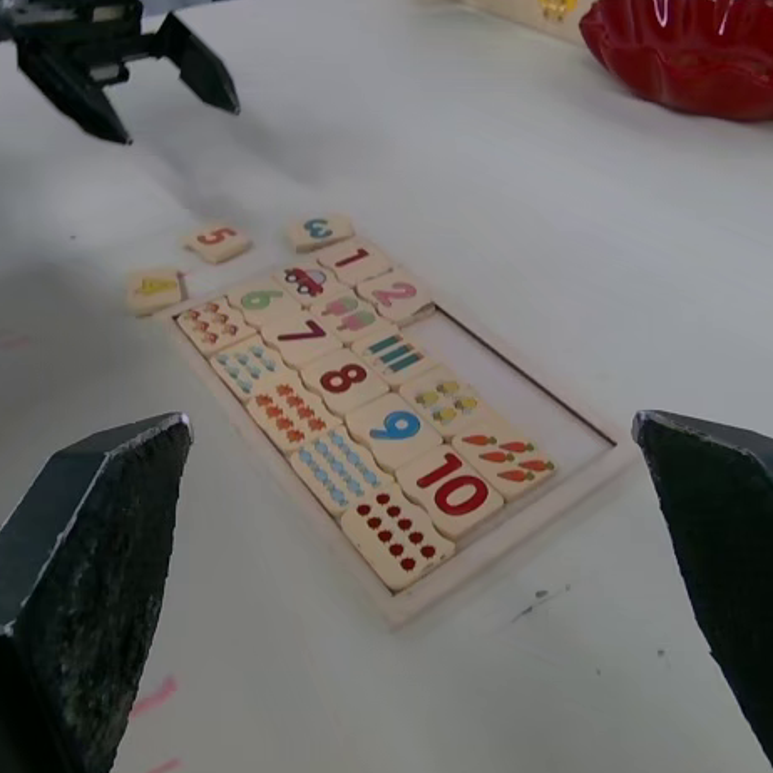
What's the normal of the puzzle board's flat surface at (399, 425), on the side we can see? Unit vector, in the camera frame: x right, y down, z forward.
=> [0.03, -0.73, -0.69]
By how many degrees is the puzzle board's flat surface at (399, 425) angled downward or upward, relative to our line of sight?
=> up by 43°
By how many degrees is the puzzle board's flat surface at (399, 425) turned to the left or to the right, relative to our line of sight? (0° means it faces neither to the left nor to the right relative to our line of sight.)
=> right by 4°
